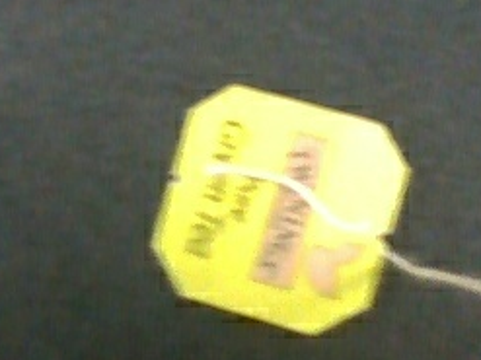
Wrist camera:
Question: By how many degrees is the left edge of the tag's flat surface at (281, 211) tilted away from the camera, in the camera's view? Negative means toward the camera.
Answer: -6

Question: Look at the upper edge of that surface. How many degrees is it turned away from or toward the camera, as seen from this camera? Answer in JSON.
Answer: {"direction": "away", "degrees": 1}

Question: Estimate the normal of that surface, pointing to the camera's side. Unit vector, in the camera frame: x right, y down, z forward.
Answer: (0.07, -0.05, -1.00)

